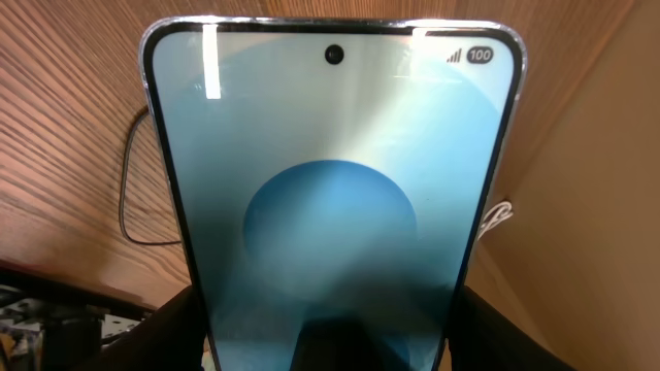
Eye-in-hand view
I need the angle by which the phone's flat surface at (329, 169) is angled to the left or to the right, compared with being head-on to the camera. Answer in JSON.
{"direction": "right", "degrees": 1}
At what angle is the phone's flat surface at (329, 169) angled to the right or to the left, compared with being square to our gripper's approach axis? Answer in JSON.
{"direction": "right", "degrees": 1}
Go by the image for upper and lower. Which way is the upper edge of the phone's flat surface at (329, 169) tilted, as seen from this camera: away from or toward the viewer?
Toward
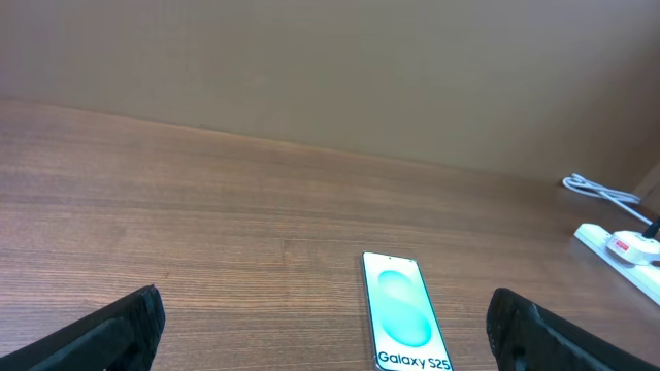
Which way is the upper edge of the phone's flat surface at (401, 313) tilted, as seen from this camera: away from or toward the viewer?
Away
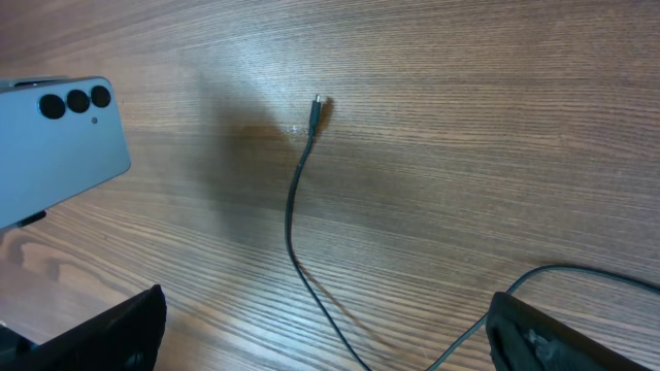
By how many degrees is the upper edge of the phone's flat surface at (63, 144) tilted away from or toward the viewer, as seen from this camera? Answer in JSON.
{"direction": "toward", "degrees": 6}
